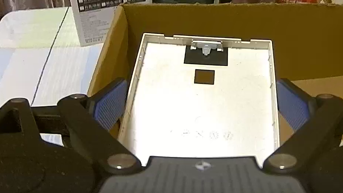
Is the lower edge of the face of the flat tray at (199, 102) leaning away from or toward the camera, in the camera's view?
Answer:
toward
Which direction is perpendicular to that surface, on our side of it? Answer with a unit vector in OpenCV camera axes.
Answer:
[-0.11, -0.48, -0.87]
